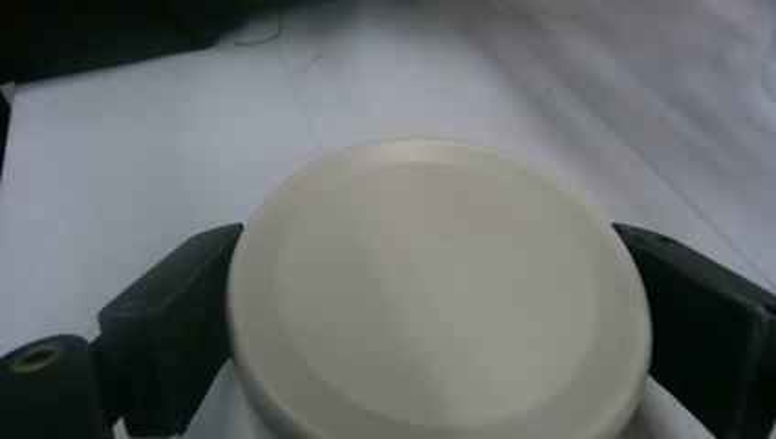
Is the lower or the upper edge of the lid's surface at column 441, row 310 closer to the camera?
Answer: lower
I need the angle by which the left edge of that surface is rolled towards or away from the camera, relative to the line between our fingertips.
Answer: 0 deg
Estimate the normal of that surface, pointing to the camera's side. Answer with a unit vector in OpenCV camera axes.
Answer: (0.02, -0.59, -0.80)
